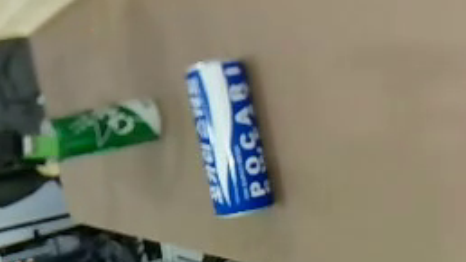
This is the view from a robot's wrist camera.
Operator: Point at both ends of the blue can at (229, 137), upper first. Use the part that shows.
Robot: (214, 59) and (242, 215)
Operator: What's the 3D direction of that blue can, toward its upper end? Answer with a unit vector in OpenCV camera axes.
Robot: [-0.18, -0.98, -0.01]
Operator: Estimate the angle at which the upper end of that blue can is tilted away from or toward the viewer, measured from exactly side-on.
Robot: toward the viewer by 1 deg
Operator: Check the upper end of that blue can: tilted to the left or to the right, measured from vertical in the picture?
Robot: to the left
